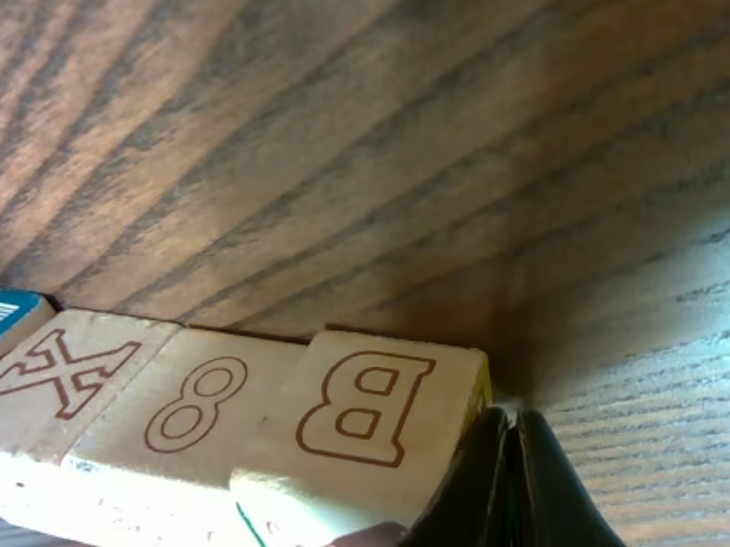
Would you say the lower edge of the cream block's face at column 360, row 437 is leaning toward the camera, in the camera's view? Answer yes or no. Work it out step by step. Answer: Normal (right, down, forward): (-0.22, -0.69, -0.68)
Result: yes
